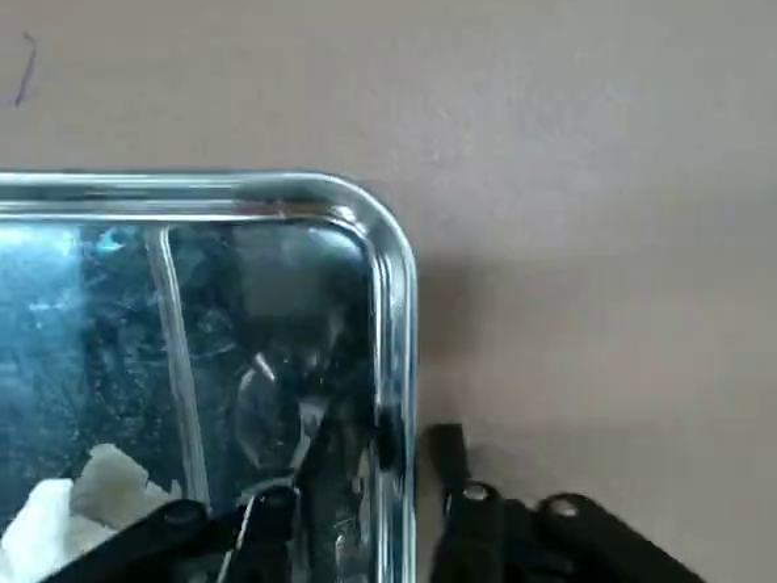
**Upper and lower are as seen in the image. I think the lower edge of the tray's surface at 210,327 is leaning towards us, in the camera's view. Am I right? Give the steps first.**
Normal (right, down, forward): [-0.07, 0.13, -0.99]
Result: No

